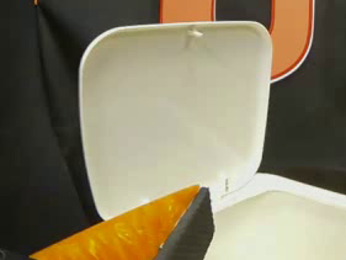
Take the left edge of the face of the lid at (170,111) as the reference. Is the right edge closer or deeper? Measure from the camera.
deeper
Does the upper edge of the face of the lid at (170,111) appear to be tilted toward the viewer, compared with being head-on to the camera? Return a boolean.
true
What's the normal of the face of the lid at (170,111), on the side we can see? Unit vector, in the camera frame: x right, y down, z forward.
x=0.61, y=0.35, z=-0.71
